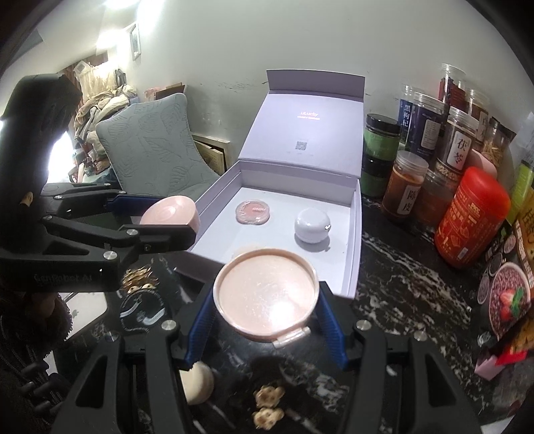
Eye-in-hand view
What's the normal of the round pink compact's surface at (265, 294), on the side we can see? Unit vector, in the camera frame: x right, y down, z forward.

(-0.07, -0.77, -0.63)

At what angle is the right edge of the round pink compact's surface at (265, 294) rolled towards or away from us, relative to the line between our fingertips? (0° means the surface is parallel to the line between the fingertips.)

towards by 5°

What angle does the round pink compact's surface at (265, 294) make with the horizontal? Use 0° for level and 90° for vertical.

3°

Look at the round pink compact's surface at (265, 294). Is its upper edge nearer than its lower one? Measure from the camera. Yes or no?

no

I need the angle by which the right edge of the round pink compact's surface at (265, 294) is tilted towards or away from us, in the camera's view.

towards by 5°

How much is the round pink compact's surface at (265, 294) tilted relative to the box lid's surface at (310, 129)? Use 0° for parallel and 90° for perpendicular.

32°

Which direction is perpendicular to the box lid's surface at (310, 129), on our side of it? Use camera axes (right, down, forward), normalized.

(-0.22, -0.33, -0.92)

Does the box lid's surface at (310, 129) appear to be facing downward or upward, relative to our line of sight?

up

